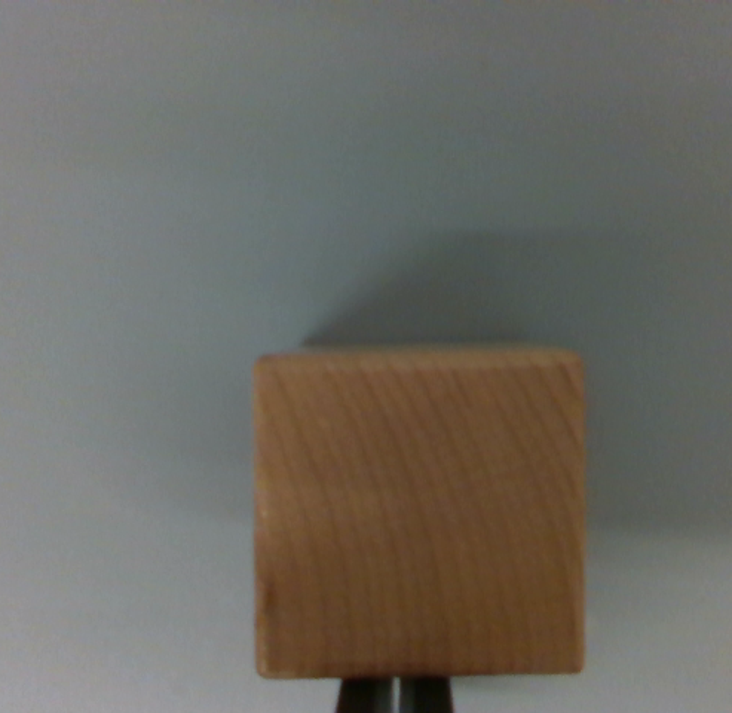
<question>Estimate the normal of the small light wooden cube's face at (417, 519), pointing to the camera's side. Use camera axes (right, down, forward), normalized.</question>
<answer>(-0.05, 0.06, -1.00)</answer>
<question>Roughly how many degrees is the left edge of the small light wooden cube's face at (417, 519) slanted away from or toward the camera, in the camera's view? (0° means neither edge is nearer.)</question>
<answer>0 deg.</answer>
